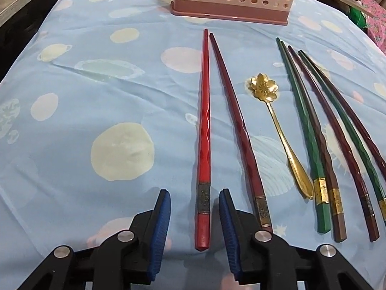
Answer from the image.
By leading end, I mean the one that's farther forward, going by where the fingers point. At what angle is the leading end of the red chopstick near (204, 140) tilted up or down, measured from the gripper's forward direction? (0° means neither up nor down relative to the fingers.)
40° up.

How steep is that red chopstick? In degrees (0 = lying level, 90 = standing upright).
1°.

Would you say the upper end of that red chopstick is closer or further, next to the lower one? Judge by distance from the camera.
Further.

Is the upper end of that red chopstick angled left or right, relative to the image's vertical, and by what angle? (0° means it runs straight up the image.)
1° right.

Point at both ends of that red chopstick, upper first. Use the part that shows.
(205, 29) and (201, 251)

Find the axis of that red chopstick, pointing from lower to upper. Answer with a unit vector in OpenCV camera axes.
(0.05, -0.83, 0.55)

